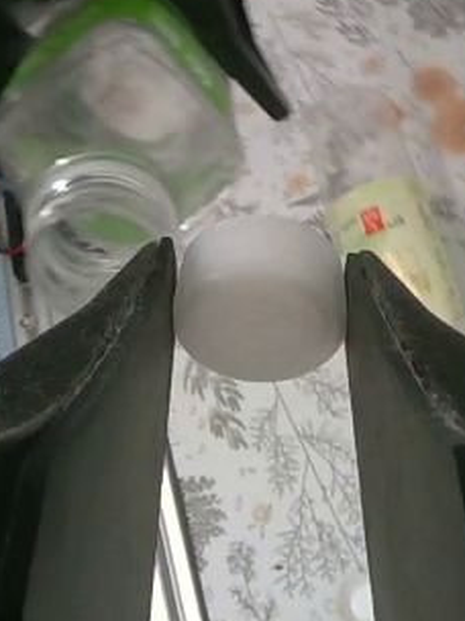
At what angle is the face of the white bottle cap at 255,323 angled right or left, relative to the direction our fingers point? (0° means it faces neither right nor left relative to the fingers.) 1° left
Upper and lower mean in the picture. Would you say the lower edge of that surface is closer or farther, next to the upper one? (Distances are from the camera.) Farther
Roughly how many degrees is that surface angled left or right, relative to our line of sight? 2° left
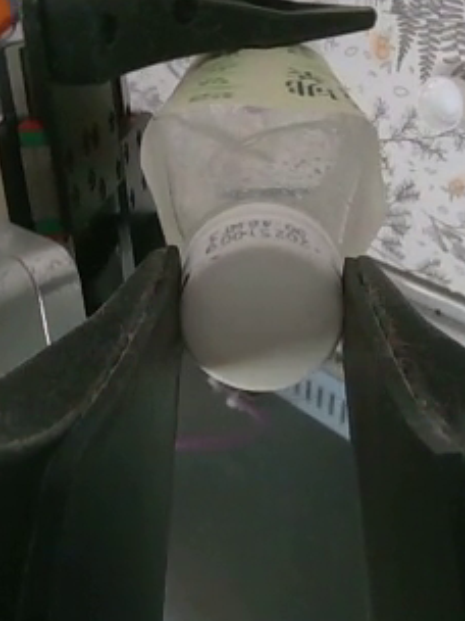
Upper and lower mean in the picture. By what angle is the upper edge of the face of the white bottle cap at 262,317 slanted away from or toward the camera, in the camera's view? 25° toward
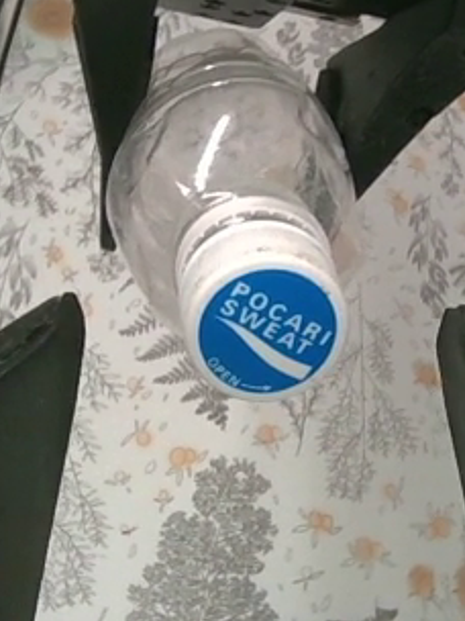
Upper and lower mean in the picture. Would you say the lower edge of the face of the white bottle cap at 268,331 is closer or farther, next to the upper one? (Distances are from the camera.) Farther
